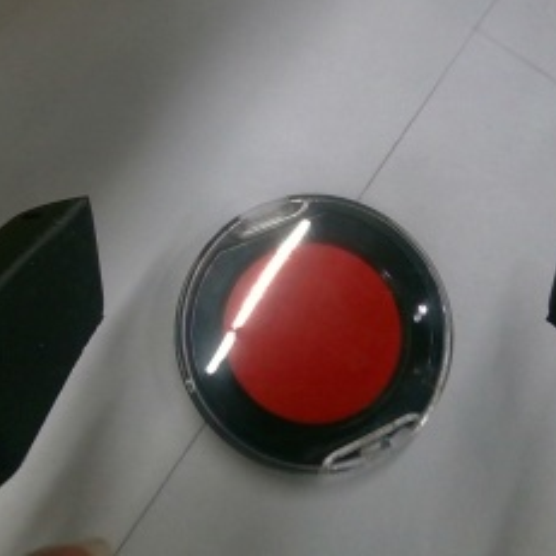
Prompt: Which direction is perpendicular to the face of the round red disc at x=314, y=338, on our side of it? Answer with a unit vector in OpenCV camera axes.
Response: x=0.11, y=-0.22, z=-0.97

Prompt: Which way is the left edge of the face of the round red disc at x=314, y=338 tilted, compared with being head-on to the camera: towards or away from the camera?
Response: towards the camera

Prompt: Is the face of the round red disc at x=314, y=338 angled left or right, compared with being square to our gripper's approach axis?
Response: right

